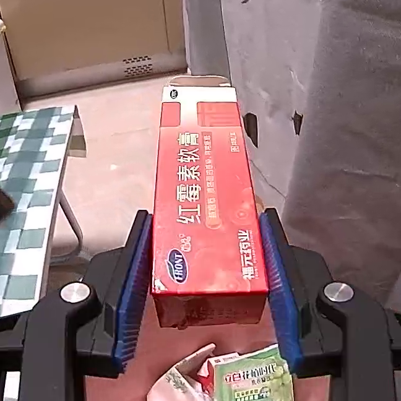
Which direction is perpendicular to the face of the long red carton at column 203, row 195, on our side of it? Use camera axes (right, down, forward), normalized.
(-0.01, -0.65, -0.76)
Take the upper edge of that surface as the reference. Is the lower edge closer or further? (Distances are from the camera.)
Closer.
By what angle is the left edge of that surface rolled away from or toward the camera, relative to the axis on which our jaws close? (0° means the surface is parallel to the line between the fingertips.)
0 deg.
